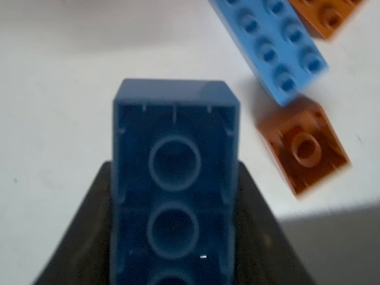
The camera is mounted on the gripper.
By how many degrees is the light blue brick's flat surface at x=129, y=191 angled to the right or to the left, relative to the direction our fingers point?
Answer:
to the left by 1 deg
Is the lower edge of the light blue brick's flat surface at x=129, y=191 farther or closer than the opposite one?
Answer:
farther
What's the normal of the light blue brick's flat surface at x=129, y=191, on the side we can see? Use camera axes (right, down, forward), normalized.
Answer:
[0.04, 0.27, -0.96]
